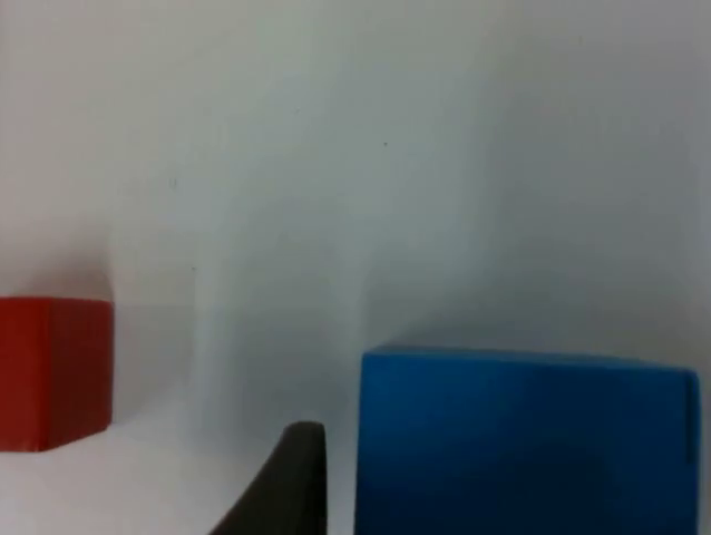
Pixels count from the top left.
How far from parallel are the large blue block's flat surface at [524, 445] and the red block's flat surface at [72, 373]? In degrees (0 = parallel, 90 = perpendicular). 88 deg
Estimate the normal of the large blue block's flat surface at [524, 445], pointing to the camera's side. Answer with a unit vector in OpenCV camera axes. [-0.09, -0.17, -0.98]
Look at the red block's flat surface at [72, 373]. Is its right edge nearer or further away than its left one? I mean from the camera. further away
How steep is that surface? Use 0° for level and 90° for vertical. 87 deg
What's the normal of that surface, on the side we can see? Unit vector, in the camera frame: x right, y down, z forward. [0.99, -0.05, -0.12]
